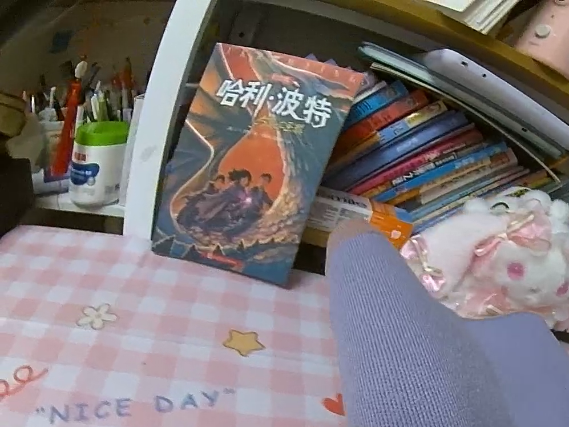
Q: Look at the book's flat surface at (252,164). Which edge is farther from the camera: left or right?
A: Left
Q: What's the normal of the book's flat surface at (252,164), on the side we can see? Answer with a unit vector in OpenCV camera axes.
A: [-0.19, 0.07, -0.98]
